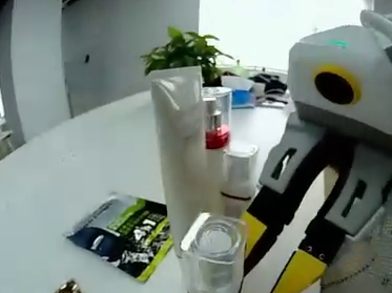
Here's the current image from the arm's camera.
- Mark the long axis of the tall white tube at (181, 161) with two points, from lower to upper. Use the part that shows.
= (188, 255) and (179, 68)
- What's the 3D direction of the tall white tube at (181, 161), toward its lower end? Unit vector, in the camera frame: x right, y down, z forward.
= [0.02, 0.94, 0.33]
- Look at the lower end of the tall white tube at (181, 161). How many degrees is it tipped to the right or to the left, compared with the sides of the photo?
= to the right by 3°
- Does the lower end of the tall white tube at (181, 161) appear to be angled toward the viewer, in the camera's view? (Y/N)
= N
